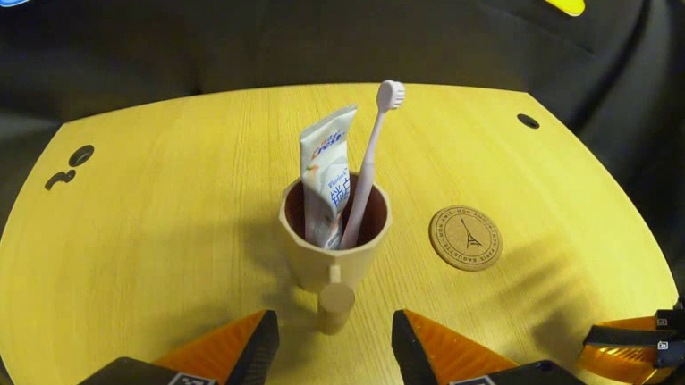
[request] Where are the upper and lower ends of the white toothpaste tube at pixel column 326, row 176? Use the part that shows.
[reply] column 327, row 103 and column 325, row 249
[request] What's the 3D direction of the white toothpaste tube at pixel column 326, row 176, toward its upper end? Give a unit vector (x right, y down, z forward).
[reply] [0.04, -0.89, -0.45]
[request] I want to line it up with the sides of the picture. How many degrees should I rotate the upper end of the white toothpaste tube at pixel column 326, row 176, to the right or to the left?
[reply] Turn it 1 degree to the left
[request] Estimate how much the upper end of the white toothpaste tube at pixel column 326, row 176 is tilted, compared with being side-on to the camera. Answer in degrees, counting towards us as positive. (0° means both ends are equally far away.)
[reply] 25
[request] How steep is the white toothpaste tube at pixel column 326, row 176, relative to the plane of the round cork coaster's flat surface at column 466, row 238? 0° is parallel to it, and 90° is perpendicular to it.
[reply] 63 degrees
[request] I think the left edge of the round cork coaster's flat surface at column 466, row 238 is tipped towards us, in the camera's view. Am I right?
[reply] Yes
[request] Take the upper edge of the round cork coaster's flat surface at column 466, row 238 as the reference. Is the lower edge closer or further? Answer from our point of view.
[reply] Closer
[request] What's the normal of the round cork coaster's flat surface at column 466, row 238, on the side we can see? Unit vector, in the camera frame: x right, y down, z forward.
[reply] [0.11, -0.60, -0.79]
